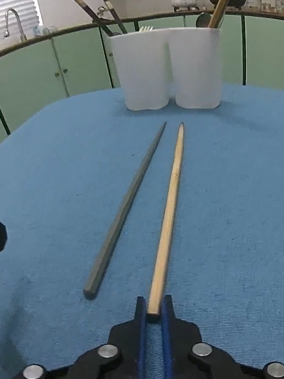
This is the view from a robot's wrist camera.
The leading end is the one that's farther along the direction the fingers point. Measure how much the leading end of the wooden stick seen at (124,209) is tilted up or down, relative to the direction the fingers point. up by 36 degrees
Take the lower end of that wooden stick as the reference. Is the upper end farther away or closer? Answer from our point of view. farther away
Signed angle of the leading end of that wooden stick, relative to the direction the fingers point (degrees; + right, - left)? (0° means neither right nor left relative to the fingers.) 16
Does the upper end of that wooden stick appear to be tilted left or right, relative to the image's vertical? right
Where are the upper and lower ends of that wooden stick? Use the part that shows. (165,121) and (87,298)
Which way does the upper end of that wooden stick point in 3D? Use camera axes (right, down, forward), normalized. x=0.25, y=-0.61, z=0.75
